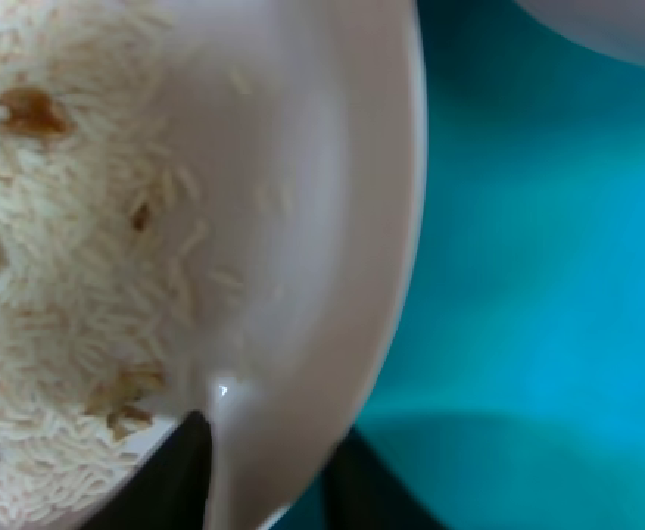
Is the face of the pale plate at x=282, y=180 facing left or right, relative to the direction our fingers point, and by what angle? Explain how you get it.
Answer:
Normal (right, down, forward): x=0.14, y=0.33, z=-0.94
Fingers: x=-0.10, y=-0.44, z=0.89
Result: 2° right
